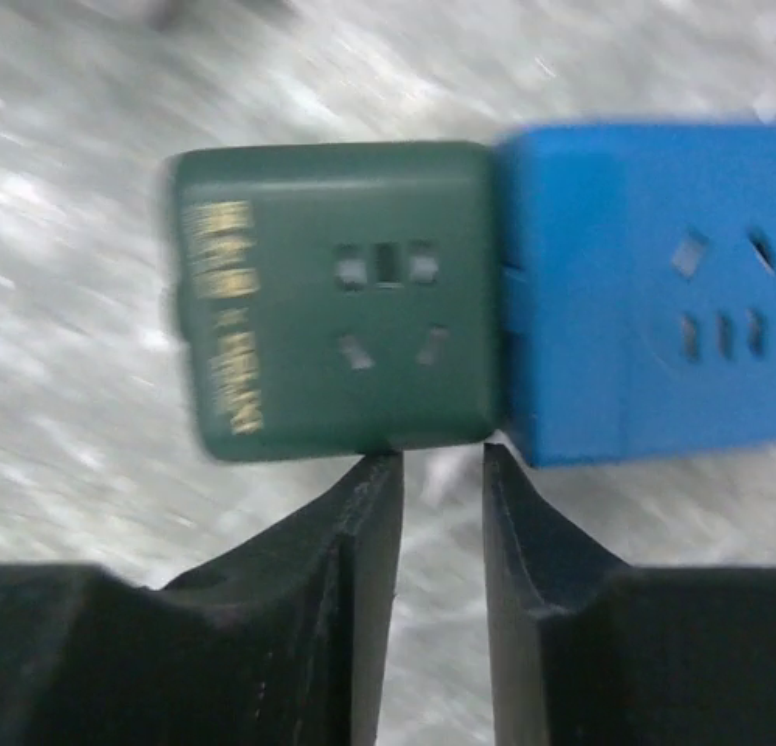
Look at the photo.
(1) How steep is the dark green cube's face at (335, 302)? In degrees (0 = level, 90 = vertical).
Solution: 4 degrees.
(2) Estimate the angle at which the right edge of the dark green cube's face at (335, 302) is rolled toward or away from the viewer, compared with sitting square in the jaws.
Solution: Away by 5 degrees.
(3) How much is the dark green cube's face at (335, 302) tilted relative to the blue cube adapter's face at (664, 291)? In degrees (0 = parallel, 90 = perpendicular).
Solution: 5 degrees.
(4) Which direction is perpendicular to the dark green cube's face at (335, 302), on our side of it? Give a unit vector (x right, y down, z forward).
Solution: (-0.03, 0.22, -0.97)
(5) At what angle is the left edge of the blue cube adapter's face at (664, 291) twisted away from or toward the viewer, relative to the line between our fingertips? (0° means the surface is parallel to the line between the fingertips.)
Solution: Toward by 9 degrees.
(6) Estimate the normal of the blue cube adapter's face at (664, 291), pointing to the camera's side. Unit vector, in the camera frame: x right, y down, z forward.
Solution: (0.03, 0.16, -0.99)
